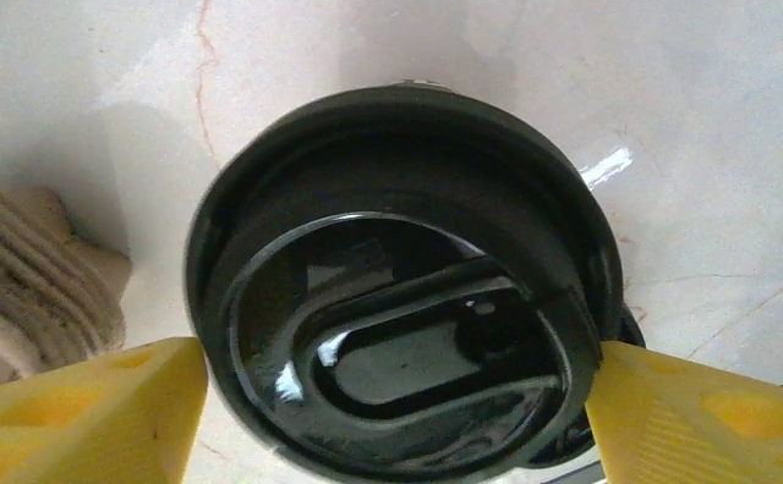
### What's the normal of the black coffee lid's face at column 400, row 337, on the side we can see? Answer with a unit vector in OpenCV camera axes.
(-0.10, 0.48, -0.87)

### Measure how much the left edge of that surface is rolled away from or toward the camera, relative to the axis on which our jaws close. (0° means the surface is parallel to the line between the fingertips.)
5 deg away

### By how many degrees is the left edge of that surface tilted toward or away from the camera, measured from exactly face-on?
6 deg away

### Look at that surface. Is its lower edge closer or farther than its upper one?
farther

